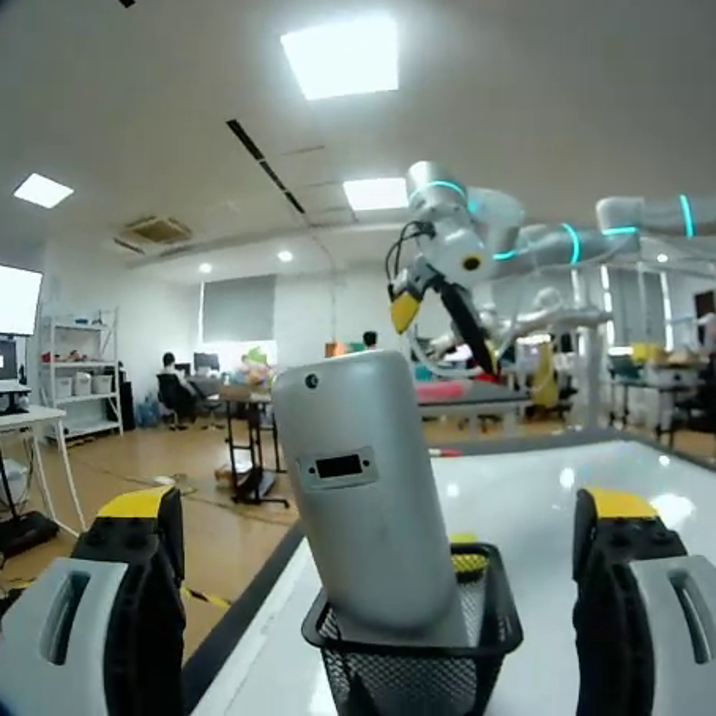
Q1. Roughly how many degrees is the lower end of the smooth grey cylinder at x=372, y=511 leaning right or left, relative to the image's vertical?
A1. right by 13°

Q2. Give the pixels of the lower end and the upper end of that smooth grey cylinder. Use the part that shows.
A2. x=410, y=660 and x=341, y=356

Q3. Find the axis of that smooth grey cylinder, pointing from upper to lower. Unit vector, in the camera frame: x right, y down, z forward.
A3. (0.19, 0.97, -0.15)

